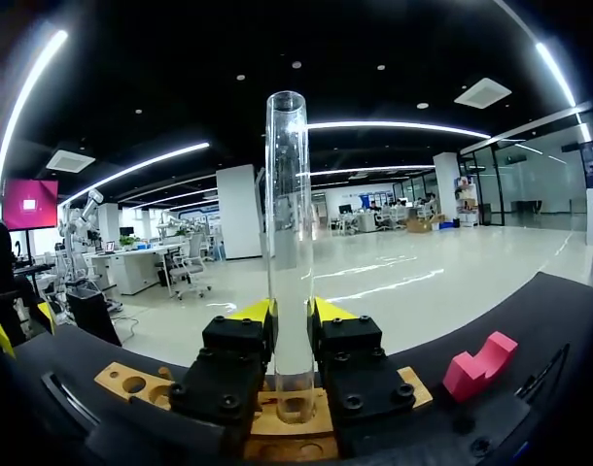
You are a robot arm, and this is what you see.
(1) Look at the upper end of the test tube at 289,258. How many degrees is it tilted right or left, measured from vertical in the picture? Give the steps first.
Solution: Ends: upper 285,91; lower 297,422
Result: 2 deg left
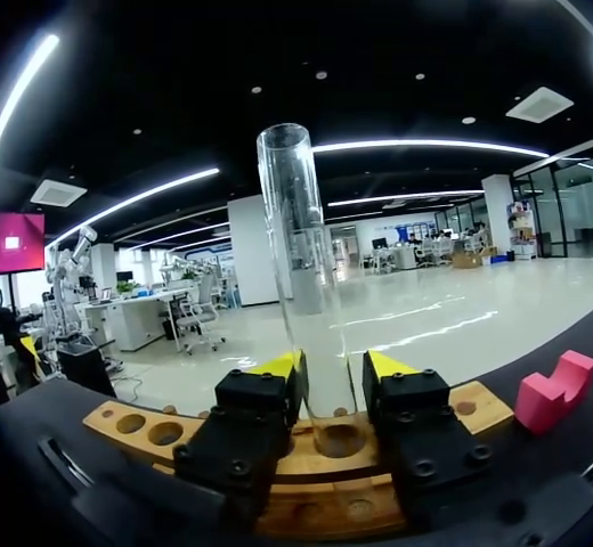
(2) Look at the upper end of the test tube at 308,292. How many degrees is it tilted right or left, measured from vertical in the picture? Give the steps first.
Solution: Ends: upper 281,124; lower 348,455
Result: 11 deg left
